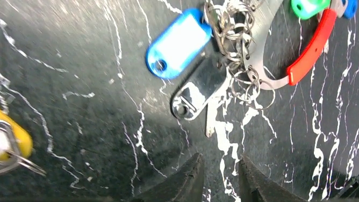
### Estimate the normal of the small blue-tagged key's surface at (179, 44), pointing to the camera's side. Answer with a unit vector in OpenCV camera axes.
(0.43, 0.08, -0.90)

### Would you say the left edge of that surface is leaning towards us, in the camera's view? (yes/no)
Yes

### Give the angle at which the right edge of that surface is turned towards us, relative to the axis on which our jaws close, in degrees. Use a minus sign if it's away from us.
-36

